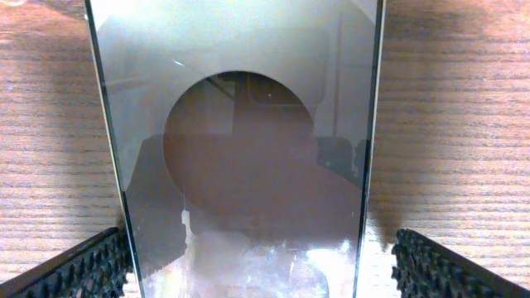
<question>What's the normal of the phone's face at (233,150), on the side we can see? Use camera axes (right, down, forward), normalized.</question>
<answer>(0.01, 0.30, -0.95)</answer>
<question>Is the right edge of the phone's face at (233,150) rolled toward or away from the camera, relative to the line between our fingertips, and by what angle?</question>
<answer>1° away from the camera</answer>
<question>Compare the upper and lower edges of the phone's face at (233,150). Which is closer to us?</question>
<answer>the upper edge</answer>
